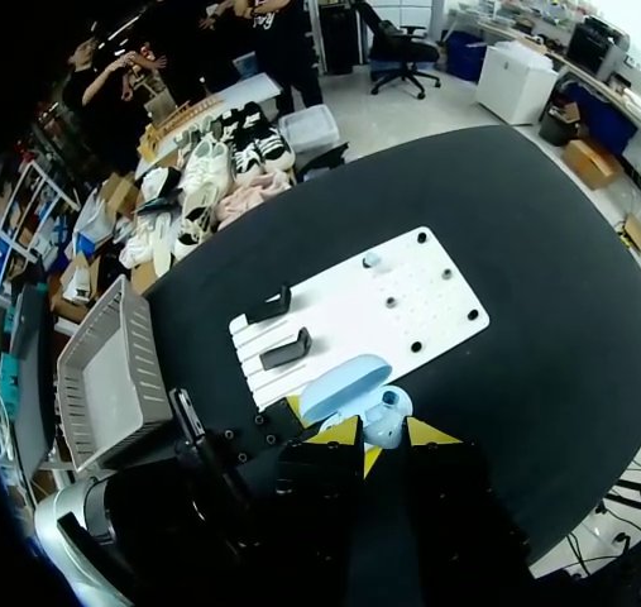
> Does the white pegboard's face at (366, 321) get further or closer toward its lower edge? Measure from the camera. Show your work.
Normal (right, down, forward): x=-0.22, y=-0.33, z=-0.92
Result: Closer
